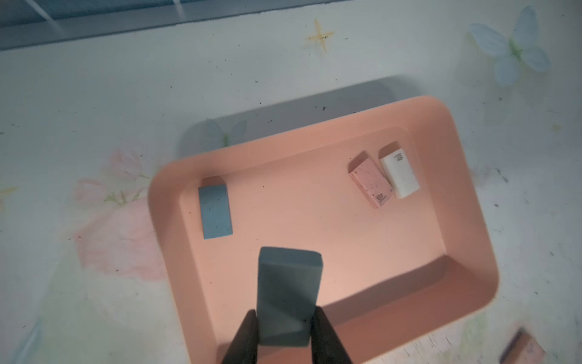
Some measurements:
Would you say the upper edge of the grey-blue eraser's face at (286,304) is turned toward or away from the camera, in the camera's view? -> toward the camera
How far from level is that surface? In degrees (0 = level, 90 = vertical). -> 20 degrees
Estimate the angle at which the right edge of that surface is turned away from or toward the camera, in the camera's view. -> 2 degrees away from the camera
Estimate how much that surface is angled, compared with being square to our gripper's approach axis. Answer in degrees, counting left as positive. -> -1
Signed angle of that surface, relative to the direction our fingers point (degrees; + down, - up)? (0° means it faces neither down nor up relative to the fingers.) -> -12
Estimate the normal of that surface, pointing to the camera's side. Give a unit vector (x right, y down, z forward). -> [0.05, 0.19, -0.98]
